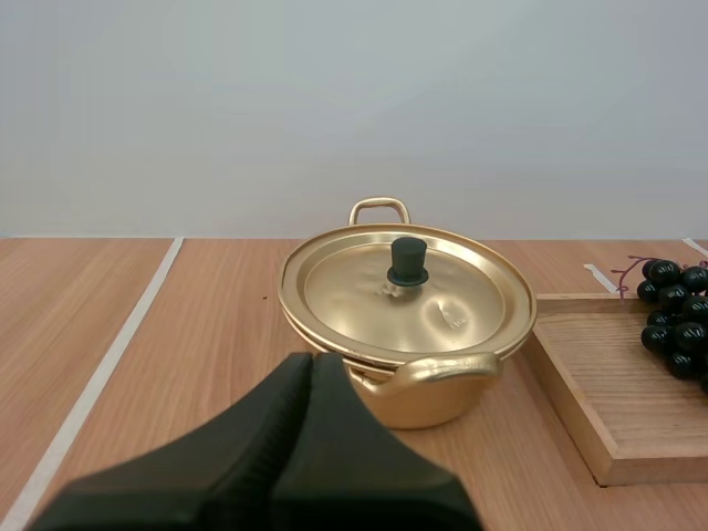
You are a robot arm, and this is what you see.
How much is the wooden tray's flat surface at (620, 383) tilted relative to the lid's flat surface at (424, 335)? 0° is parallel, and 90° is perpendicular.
2°
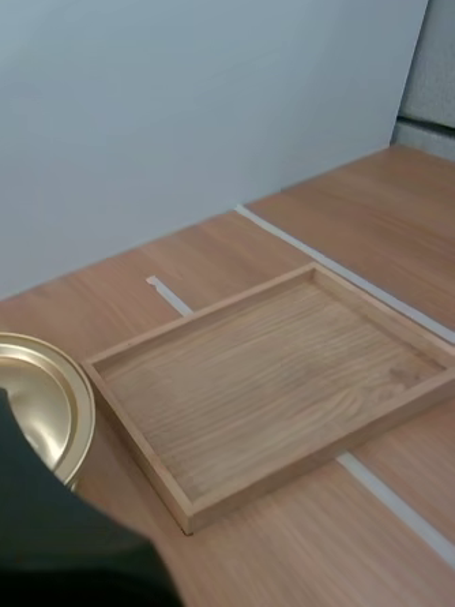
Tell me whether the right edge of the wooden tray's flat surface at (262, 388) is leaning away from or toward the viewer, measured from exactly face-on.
Away
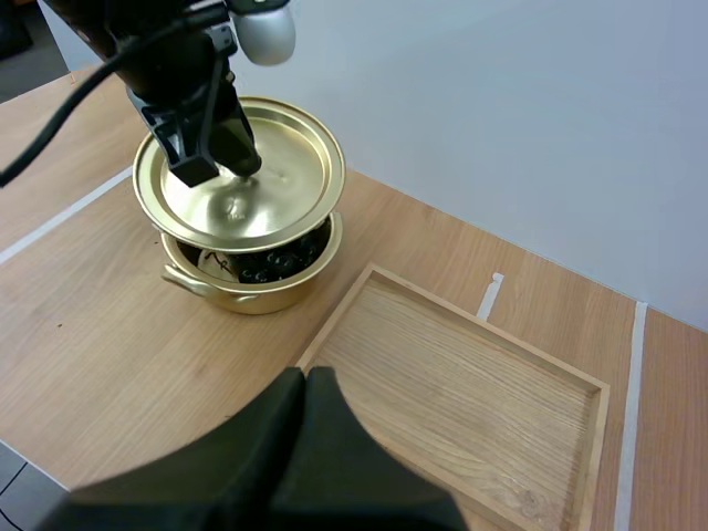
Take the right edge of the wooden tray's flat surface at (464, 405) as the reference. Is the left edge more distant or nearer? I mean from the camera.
Nearer
